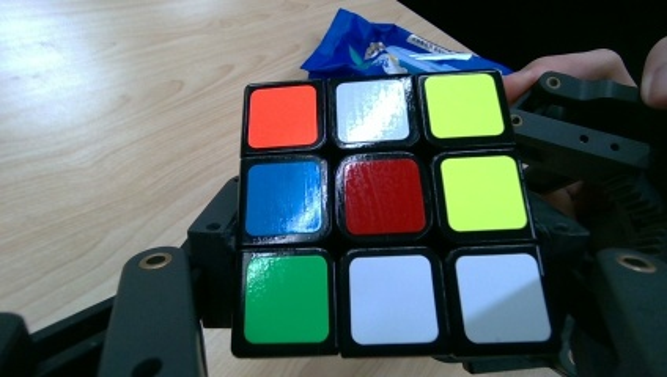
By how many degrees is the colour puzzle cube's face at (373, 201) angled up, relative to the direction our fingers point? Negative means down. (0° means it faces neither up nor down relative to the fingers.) 33
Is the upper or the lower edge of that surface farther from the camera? The upper edge
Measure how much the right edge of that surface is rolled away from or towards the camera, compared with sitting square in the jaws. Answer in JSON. {"direction": "towards", "degrees": 5}
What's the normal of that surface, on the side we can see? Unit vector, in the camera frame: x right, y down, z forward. [-0.08, -0.27, -0.96]
